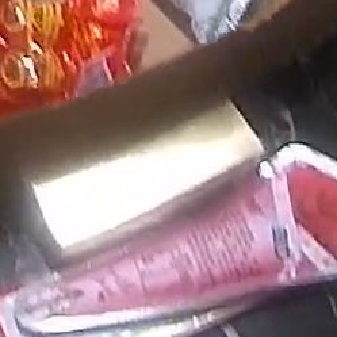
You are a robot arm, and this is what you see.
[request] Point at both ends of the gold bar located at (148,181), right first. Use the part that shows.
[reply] (251,124) and (43,232)
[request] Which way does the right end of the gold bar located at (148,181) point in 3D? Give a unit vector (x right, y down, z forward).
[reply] [0.84, -0.48, 0.26]
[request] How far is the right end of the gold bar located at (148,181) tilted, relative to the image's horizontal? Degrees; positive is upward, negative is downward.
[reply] 28
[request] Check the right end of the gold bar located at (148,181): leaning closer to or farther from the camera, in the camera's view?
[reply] Farther.
